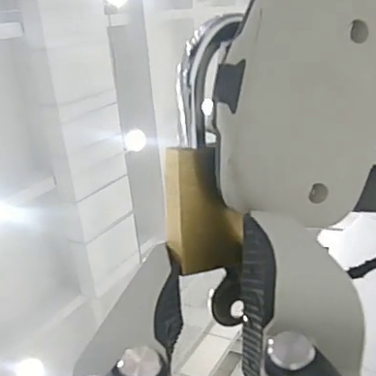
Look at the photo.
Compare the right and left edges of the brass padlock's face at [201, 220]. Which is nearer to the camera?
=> the left edge
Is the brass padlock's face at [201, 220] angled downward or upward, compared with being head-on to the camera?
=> downward
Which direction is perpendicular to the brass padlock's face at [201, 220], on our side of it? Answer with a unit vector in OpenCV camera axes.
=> [0.29, 0.17, -0.94]
